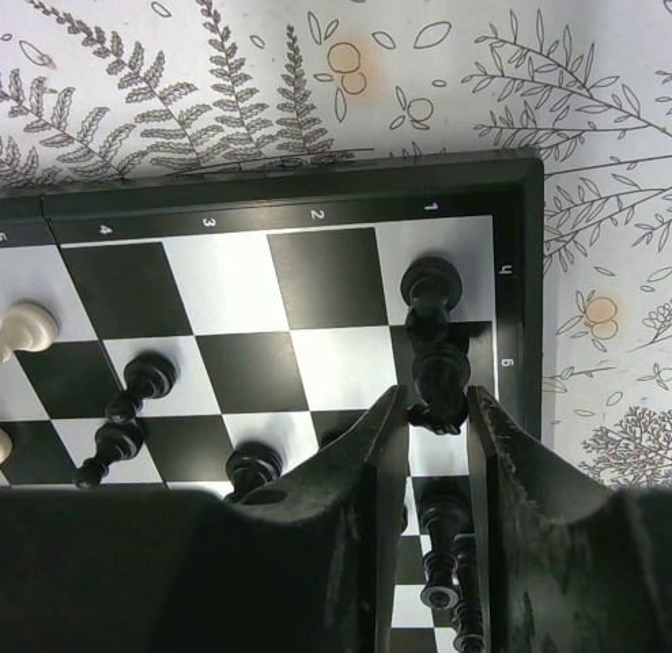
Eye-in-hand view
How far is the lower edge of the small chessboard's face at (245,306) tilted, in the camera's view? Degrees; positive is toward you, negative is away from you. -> -29
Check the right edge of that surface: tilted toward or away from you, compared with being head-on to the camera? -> Toward me.
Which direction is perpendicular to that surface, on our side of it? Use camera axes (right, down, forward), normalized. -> [-0.21, 0.48, -0.85]
